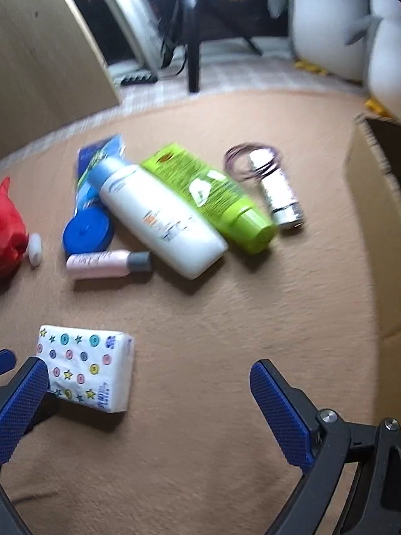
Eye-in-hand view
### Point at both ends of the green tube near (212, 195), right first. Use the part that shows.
(266, 247) and (153, 147)

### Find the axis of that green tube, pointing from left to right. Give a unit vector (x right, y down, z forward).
(0.51, 0.67, -0.54)

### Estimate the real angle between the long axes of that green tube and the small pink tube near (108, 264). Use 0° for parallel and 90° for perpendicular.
60°

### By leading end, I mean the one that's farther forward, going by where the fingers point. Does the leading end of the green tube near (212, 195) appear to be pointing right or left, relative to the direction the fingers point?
left

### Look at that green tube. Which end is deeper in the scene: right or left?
the left end

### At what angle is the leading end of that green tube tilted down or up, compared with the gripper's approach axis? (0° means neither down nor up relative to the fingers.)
up by 36°

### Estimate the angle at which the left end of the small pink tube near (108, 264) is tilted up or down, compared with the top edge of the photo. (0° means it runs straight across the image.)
down by 4°

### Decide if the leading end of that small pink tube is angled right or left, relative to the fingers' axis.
left

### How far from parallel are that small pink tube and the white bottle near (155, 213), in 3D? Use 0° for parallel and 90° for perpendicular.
49°

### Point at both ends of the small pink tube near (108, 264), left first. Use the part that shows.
(66, 268) and (151, 261)

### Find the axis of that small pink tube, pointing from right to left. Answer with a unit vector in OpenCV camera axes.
(-1.00, 0.05, 0.07)

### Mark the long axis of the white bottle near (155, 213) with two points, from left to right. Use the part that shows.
(96, 162) and (211, 267)

